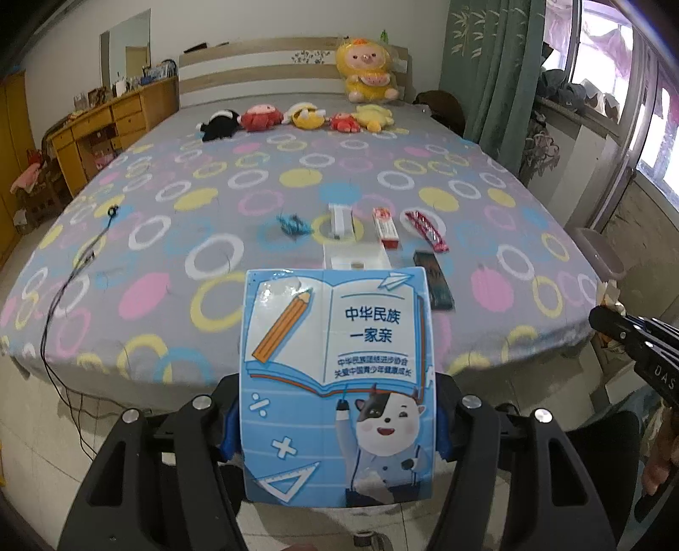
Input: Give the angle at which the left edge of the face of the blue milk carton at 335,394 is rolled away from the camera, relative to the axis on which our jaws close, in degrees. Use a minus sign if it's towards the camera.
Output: 1
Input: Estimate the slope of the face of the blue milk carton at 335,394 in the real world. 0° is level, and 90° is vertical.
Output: 21°
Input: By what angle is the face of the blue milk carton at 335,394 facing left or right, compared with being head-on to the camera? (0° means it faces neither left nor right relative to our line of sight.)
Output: left by 1°
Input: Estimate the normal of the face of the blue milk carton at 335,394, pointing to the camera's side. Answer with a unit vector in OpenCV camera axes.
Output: (0.00, -0.36, -0.93)
